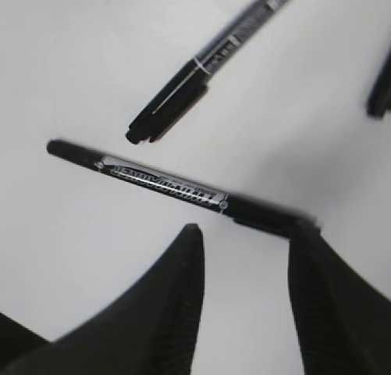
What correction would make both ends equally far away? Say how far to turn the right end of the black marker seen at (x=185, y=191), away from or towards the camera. turn it away from the camera by 8 deg
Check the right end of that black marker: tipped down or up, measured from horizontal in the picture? down
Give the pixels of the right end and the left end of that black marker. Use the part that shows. (x=307, y=232) and (x=47, y=144)
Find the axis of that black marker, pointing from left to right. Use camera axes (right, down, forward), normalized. x=0.94, y=0.33, z=-0.10
